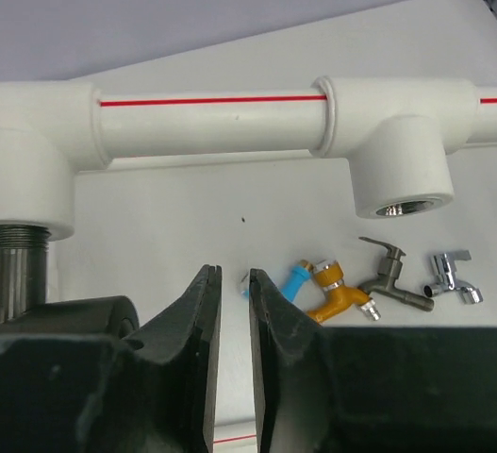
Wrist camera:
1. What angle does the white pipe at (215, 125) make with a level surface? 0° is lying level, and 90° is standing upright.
1°.
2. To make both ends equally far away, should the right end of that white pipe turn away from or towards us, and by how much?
Turn it towards us by 3°.
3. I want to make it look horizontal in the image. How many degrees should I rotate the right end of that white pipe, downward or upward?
Turn it downward by 3°.
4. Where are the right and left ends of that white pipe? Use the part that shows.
(326, 120) and (101, 130)
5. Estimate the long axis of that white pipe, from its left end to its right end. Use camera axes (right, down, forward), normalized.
x=0.99, y=-0.07, z=0.12
